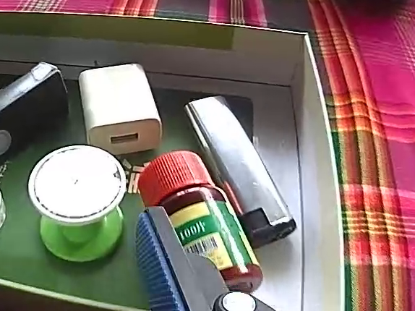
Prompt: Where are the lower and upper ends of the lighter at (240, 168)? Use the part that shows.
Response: (279, 241) and (199, 96)

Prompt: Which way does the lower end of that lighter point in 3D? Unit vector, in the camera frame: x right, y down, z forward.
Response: (0.40, 0.74, -0.54)

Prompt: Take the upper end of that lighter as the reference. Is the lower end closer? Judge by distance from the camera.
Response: yep

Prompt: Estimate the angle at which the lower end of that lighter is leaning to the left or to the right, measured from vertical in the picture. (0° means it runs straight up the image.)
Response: right by 29°

